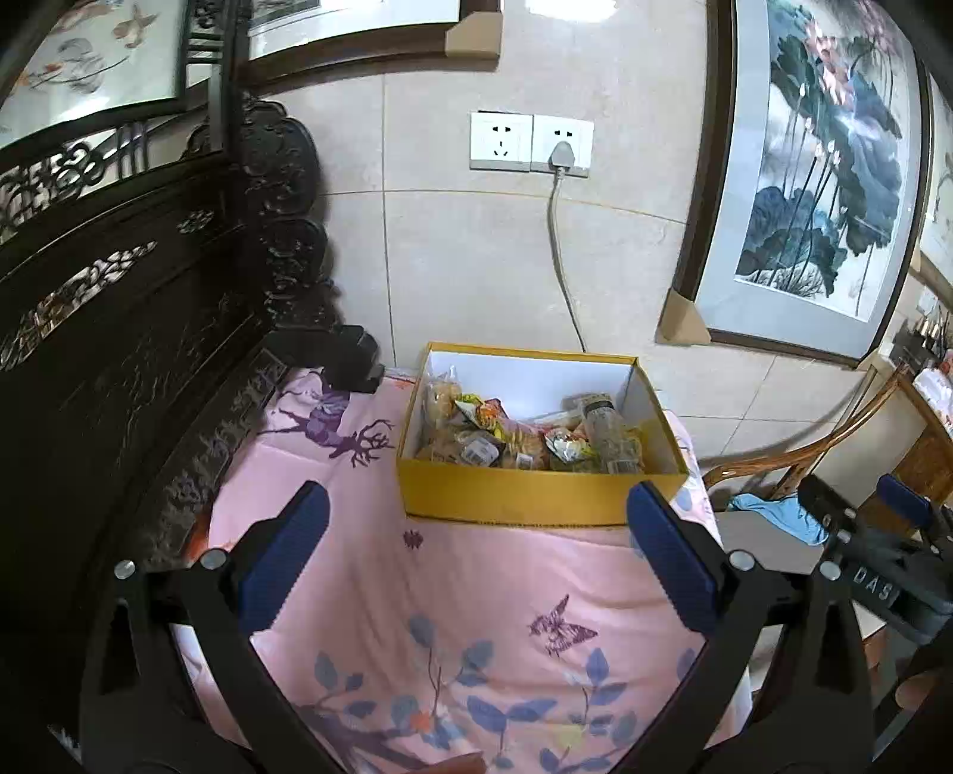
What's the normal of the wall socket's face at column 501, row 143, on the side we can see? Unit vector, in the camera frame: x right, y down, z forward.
(-0.08, 0.63, -0.77)
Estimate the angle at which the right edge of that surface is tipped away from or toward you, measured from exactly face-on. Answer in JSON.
{"direction": "toward", "degrees": 1}
